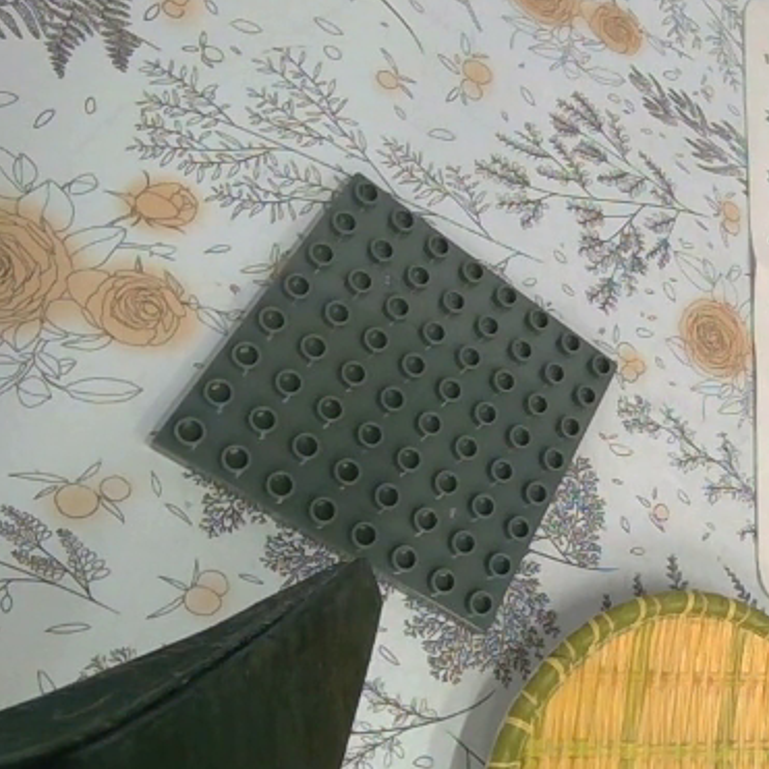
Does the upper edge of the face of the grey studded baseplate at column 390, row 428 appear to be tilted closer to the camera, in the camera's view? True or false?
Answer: False.
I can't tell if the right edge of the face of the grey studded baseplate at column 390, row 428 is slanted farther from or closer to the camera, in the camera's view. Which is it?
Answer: Farther.
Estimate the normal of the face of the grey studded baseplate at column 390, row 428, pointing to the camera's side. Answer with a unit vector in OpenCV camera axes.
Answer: (0.29, -0.30, -0.91)
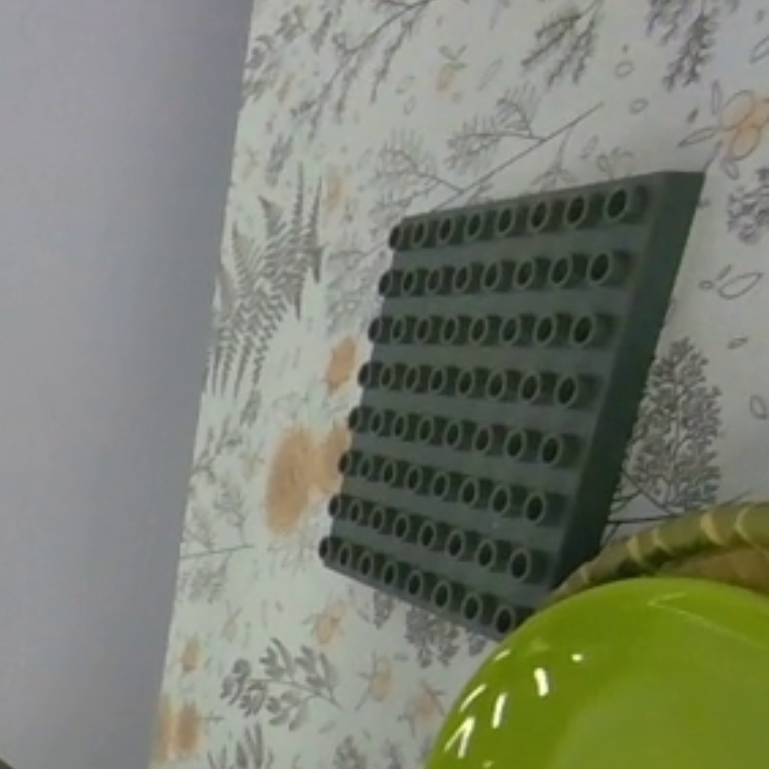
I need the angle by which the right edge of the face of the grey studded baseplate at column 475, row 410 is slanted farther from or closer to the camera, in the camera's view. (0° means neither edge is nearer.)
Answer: 60 degrees closer.
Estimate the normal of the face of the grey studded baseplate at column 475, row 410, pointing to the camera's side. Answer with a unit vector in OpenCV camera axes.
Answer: (-0.89, -0.15, -0.44)
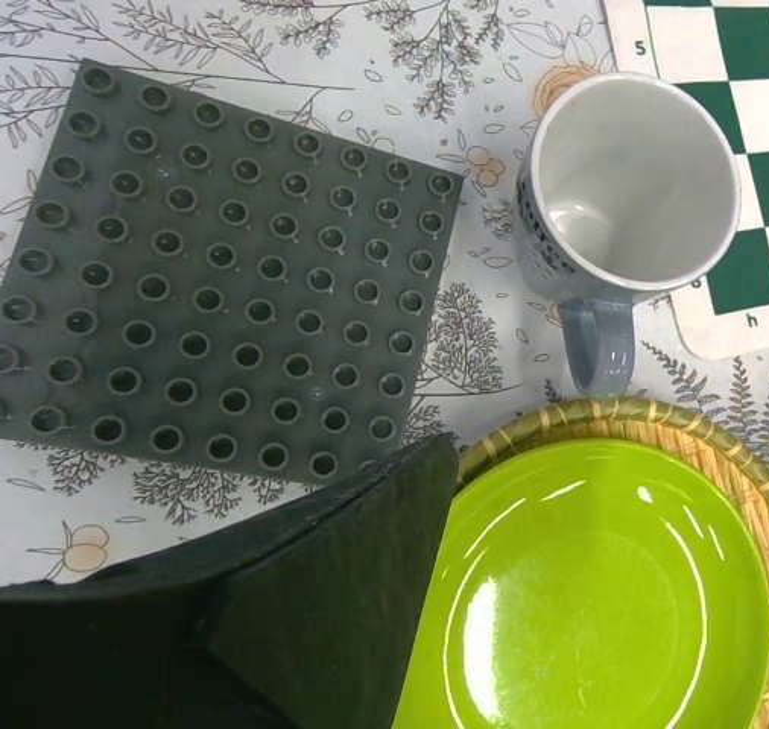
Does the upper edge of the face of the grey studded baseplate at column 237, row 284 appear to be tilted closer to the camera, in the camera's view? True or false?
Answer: False.
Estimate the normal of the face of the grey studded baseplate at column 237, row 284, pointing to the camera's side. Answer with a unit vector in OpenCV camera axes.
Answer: (0.00, -0.12, -0.99)
